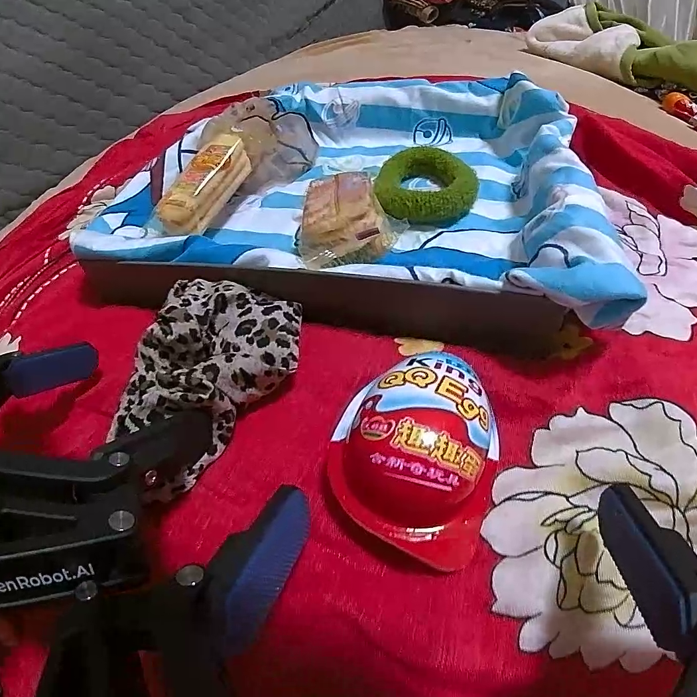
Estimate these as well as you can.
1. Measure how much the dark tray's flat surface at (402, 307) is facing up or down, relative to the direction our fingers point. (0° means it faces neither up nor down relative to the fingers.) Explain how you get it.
Normal (right, down, forward): [-0.32, 0.67, -0.67]
Fingers: [0.25, -0.19, 0.95]
Result: down by 32°
